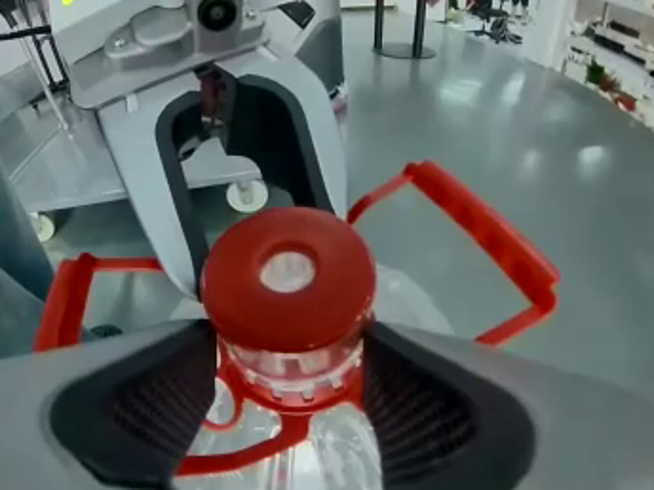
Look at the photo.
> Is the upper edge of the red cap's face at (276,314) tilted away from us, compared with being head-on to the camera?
Yes
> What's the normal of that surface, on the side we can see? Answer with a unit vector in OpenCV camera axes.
x=0.00, y=-0.56, z=-0.83
